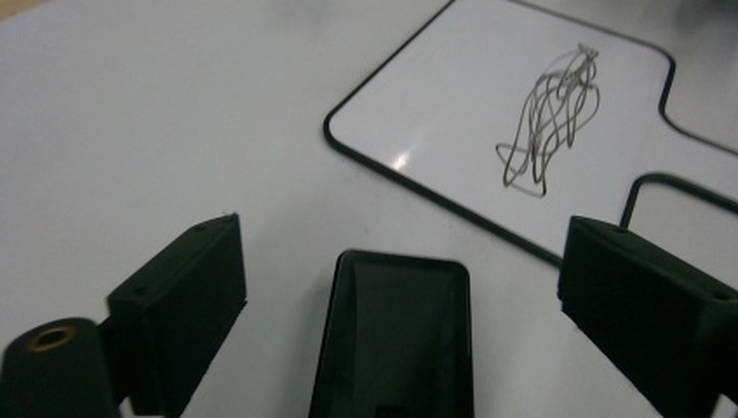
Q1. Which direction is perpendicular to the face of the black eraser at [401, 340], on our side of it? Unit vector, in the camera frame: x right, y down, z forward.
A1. (-0.01, -0.53, -0.85)

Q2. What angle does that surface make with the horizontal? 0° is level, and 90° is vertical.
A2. 2 deg

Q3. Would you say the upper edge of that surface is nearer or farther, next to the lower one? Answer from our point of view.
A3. farther

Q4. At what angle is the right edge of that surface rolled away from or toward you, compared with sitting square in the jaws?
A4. 1 deg toward

